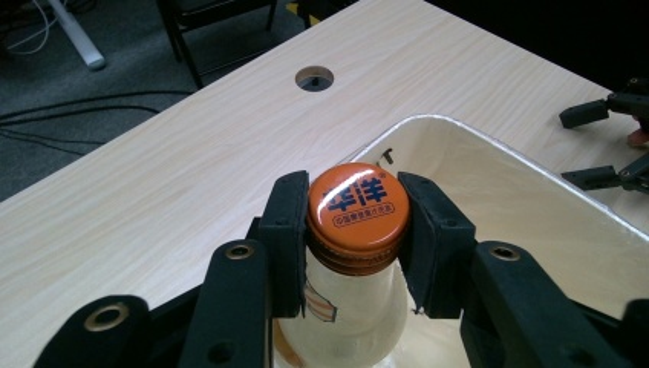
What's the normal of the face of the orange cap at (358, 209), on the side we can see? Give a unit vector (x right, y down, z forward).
x=-0.03, y=-0.65, z=-0.76
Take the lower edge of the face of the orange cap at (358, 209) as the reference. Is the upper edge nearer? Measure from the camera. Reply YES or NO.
NO
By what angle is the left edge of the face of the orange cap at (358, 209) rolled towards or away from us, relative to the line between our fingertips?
away by 1 deg
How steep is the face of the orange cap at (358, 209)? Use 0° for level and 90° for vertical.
9 deg
